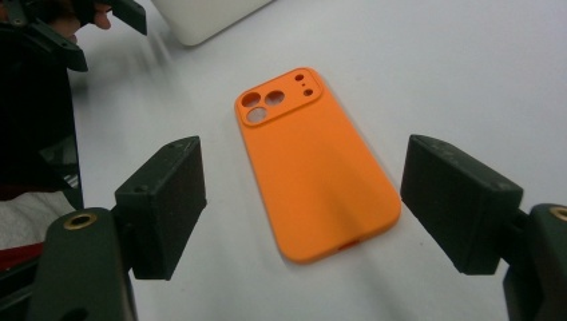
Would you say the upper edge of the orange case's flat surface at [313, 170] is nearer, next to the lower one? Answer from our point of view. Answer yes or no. no
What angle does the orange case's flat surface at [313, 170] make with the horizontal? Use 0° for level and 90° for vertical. 1 degree
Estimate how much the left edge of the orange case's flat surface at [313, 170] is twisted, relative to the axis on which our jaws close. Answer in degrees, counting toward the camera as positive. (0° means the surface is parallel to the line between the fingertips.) -16
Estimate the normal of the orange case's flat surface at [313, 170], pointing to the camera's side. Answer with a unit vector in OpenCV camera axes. x=-0.26, y=-0.53, z=-0.81
